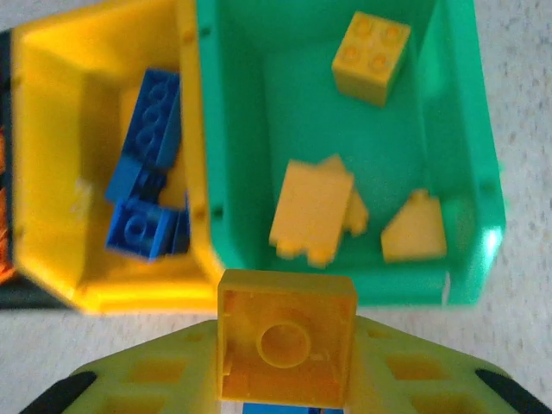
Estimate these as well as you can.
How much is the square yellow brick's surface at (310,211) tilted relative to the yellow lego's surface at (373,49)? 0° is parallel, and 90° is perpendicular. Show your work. Normal (right, down, forward): [-0.24, -0.03, -0.97]
Other normal: [-0.29, 0.01, -0.96]
Result: 3 degrees
